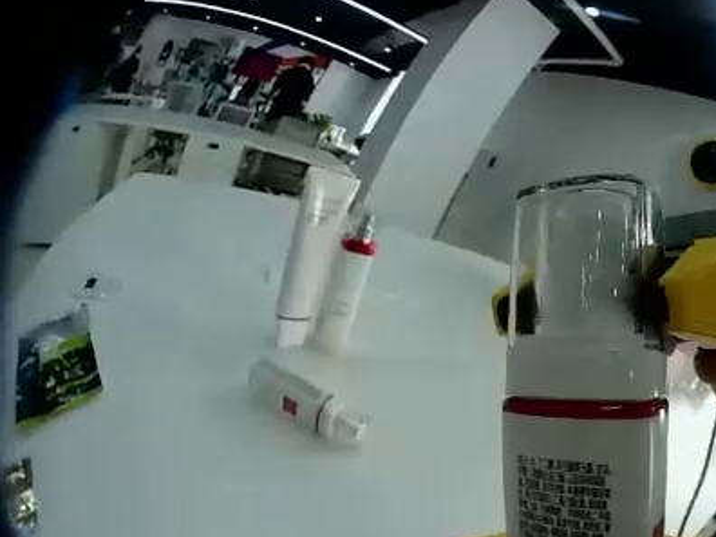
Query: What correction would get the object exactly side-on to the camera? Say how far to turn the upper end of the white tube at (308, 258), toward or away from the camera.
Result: Turn it away from the camera by 17 deg.
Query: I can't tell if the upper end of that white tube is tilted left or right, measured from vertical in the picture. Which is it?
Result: Right.
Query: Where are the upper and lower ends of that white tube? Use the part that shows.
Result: (337, 171) and (290, 348)
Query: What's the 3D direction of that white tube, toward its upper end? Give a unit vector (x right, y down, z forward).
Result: (0.28, -0.92, -0.28)
